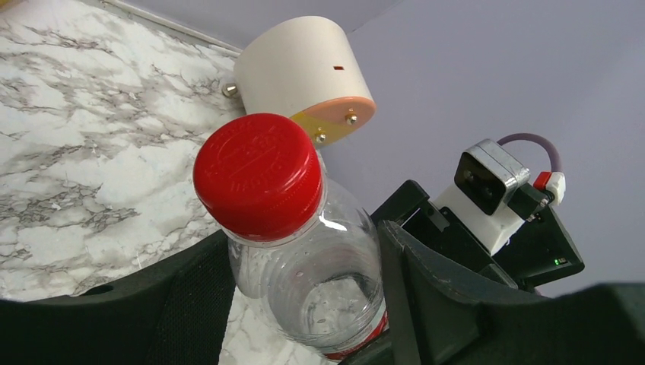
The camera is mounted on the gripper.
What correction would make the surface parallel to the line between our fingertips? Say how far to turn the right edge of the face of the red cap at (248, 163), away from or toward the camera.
Turn it 3 degrees away from the camera
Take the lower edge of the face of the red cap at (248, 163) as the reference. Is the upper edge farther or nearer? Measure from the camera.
Farther
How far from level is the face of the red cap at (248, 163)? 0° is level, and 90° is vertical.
56 degrees
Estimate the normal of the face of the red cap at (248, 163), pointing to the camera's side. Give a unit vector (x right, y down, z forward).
x=-0.05, y=-0.48, z=-0.87
